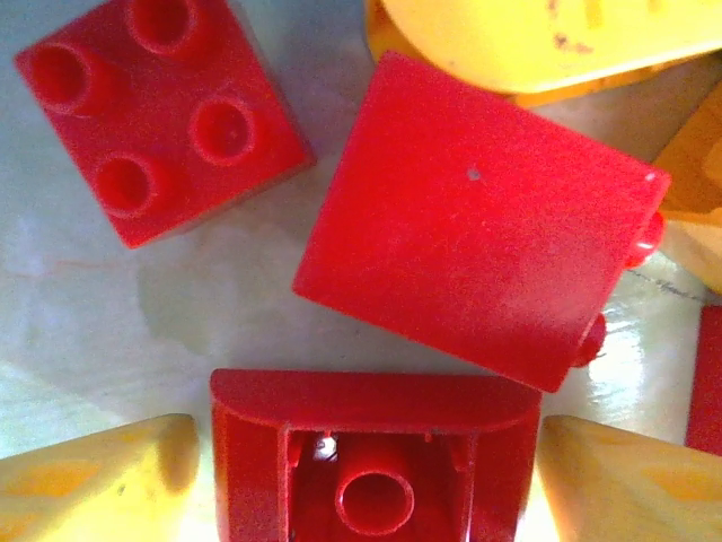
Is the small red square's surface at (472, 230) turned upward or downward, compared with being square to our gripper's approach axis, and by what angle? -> 18 deg up
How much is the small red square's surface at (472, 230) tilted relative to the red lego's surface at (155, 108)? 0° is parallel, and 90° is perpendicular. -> 2 deg
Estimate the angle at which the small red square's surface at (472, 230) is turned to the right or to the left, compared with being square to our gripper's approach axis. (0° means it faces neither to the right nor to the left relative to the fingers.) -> 0 deg
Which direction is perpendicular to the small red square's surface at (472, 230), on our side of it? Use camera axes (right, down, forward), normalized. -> x=-0.02, y=0.20, z=-0.98
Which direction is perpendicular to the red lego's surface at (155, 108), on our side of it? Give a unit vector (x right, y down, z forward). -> x=0.02, y=0.20, z=-0.98
